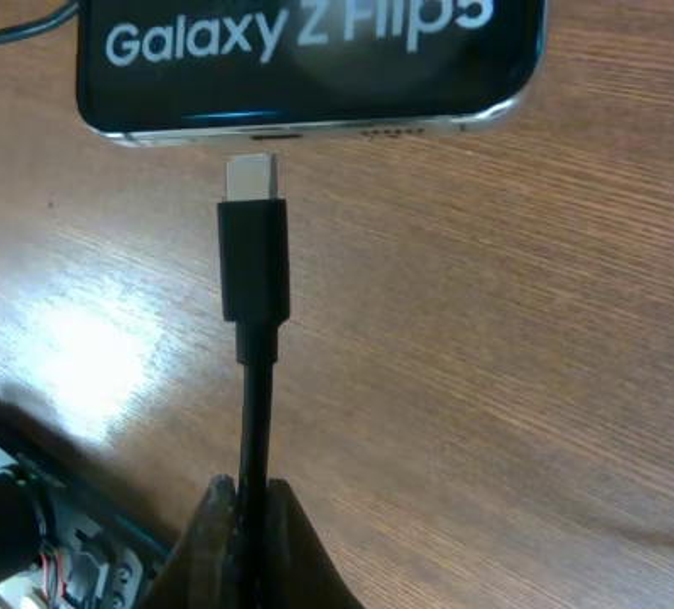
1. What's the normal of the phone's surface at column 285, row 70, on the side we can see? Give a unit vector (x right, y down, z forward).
[-0.19, 0.05, -0.98]
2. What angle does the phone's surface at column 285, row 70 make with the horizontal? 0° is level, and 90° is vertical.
11°
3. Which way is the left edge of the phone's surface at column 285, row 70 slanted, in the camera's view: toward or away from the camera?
Away
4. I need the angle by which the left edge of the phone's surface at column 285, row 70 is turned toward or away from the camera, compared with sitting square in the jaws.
19° away
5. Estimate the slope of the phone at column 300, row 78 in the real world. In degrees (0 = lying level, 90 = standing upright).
11°
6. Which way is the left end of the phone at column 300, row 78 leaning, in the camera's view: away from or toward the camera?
Away
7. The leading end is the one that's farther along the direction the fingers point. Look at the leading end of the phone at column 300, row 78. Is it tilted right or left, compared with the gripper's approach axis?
Left
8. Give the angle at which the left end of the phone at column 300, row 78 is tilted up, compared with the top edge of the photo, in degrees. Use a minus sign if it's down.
-2
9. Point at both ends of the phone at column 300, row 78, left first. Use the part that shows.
column 75, row 88 and column 540, row 69
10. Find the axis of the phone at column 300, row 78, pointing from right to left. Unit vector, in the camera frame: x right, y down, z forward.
[-0.98, -0.09, 0.18]
